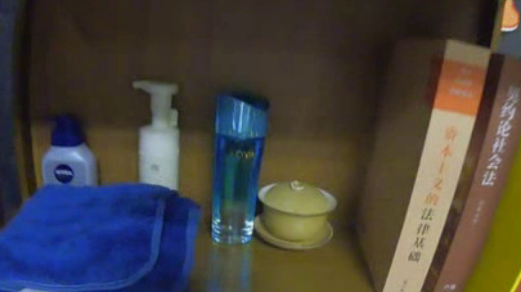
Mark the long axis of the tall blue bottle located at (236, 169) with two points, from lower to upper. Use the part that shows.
(231, 244) and (242, 93)
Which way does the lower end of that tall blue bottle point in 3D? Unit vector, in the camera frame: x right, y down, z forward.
[-0.08, 0.94, 0.34]
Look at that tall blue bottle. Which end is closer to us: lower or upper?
The upper end.
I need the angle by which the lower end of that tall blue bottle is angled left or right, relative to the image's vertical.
4 deg left.
